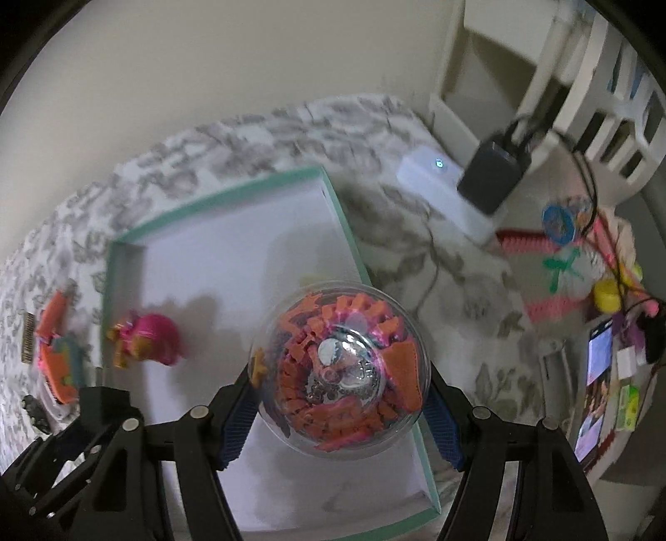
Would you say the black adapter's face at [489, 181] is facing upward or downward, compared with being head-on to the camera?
downward

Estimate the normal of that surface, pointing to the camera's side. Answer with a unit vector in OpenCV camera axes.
x=-0.72, y=0.64, z=-0.28

